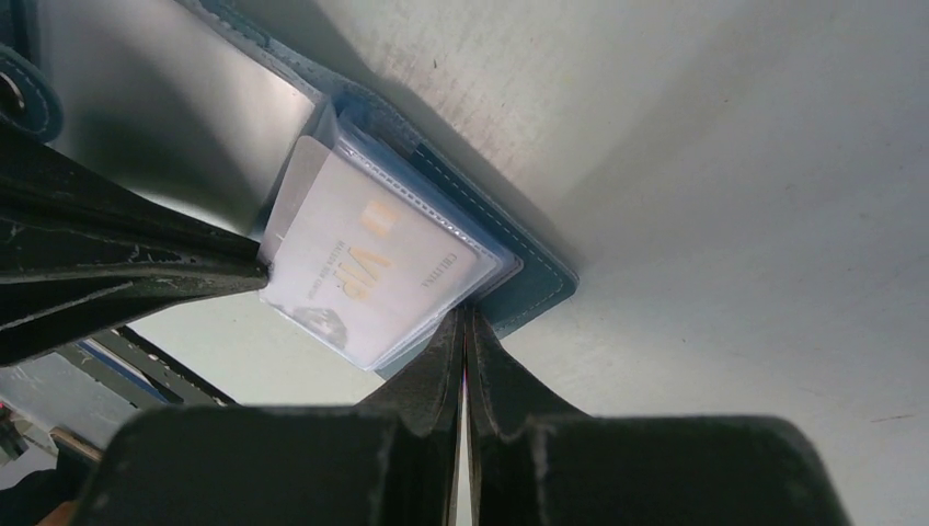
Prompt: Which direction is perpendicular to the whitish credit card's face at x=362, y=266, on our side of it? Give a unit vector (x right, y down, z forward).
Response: (-0.30, 0.64, -0.71)

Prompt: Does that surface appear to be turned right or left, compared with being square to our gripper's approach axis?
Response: Left.

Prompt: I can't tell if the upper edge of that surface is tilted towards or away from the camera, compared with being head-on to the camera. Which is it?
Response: Towards.

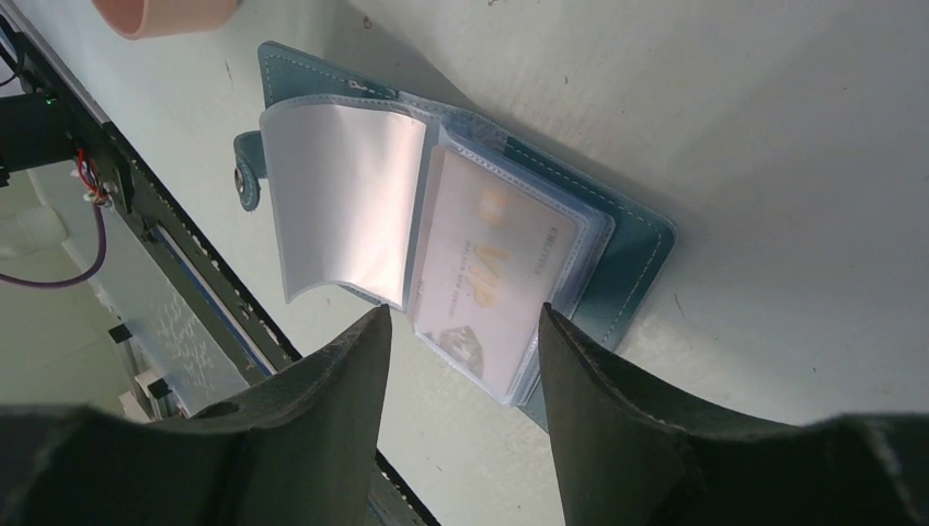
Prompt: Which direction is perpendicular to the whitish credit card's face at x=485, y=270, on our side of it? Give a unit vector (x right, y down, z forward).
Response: (-0.62, 0.41, -0.67)

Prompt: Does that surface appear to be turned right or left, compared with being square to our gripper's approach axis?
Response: Left.

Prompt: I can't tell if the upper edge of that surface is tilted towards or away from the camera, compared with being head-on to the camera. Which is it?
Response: Towards.

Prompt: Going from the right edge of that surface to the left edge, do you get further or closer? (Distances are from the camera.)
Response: Further.

